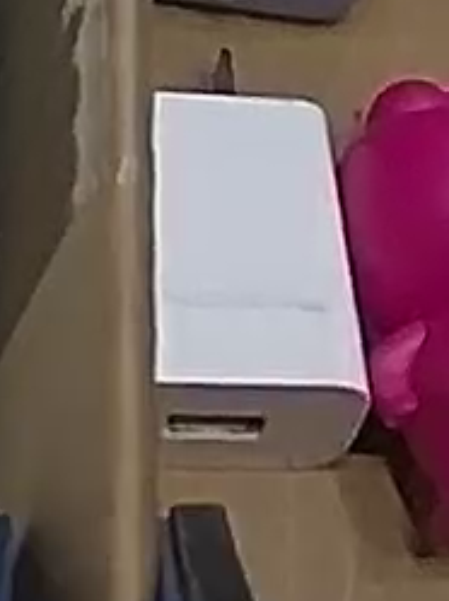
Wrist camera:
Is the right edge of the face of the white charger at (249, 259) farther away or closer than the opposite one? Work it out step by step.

Normal (right, down, forward): (0.25, -0.53, -0.81)
Result: Farther away.

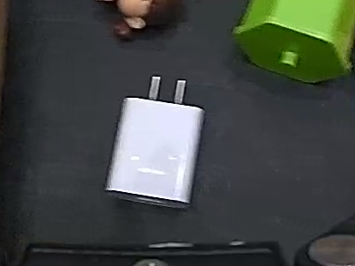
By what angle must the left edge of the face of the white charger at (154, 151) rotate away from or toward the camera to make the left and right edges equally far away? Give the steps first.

Normal (right, down, forward): (0.00, -0.26, -0.97)
Result: Turn it toward the camera by 2°.

